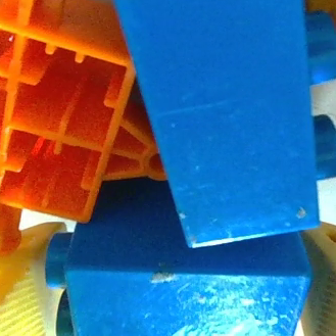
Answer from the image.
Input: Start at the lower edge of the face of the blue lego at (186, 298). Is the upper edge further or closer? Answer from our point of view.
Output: closer
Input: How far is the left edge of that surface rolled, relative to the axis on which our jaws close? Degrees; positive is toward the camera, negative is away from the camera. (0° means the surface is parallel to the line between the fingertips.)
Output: -1
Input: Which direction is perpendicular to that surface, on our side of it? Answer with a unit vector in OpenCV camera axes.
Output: x=-0.03, y=0.58, z=-0.81
